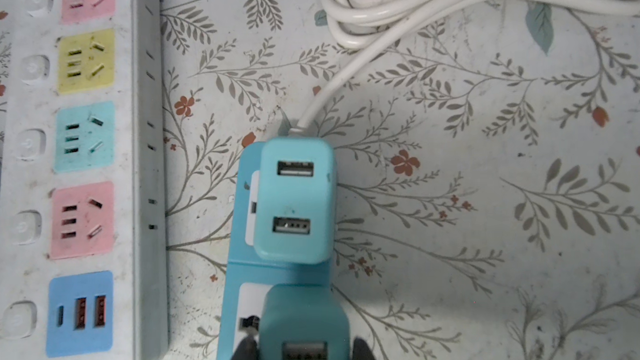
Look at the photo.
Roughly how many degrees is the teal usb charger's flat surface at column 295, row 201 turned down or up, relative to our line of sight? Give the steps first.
Normal (right, down, forward): x=-0.05, y=-0.17, z=-0.98
Result: 6 degrees up
